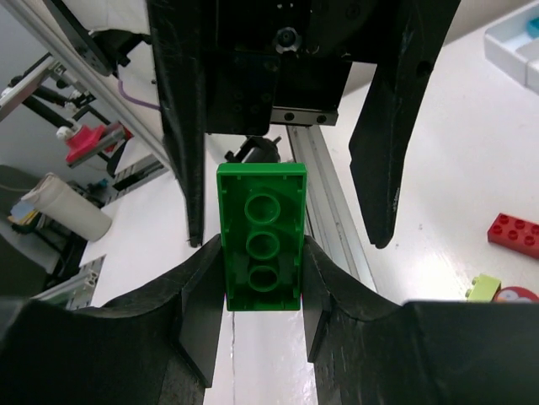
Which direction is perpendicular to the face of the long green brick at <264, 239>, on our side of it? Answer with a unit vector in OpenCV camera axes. (0.01, 0.40, -0.92)
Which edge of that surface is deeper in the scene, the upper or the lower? The lower edge
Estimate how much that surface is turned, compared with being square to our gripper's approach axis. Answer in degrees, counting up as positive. 27
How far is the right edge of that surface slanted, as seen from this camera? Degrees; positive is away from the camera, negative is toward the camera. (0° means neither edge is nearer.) 0
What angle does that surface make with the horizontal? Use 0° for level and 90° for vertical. 70 deg
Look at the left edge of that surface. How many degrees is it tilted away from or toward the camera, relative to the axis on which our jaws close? 2 deg toward the camera
